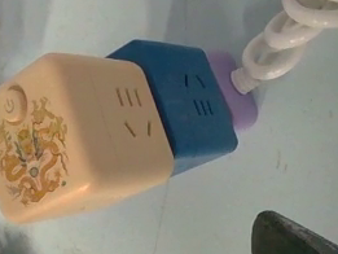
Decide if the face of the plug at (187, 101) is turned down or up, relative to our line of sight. Up.
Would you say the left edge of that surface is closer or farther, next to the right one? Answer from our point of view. Closer.
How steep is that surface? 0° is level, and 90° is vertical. 88 deg.
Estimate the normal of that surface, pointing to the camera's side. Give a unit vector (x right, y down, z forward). [0.77, -0.37, -0.52]
